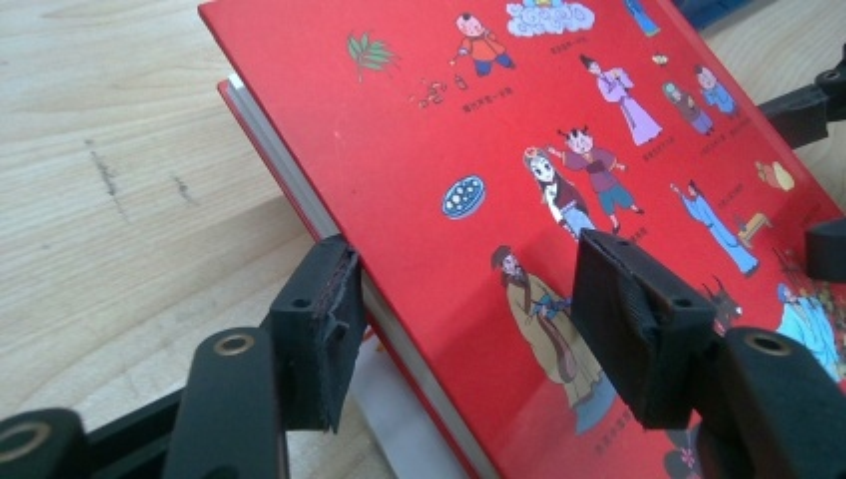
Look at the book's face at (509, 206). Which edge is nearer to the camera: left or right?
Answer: the left edge
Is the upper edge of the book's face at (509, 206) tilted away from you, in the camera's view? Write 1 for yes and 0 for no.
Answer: 1
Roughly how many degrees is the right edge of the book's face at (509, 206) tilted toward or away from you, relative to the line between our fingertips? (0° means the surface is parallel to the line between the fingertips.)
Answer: away from me by 18°
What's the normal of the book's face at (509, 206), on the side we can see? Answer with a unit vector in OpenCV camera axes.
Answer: (0.31, -0.29, -0.90)
